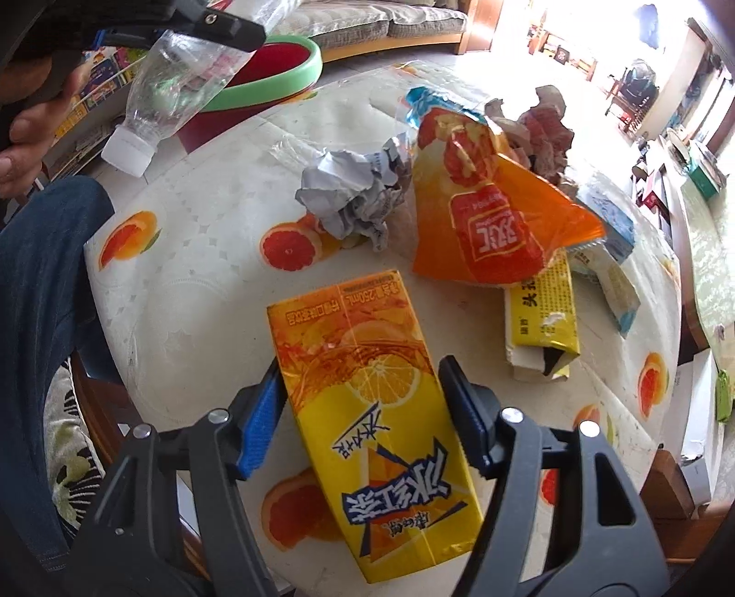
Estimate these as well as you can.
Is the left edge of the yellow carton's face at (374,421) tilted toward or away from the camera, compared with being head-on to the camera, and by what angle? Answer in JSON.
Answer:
{"direction": "away", "degrees": 2}
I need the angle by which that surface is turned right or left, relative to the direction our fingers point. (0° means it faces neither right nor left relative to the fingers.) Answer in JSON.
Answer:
{"direction": "left", "degrees": 5}
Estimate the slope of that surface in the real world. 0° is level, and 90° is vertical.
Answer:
7 degrees
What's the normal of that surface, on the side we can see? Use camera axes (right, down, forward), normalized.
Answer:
[-0.06, -0.40, -0.91]
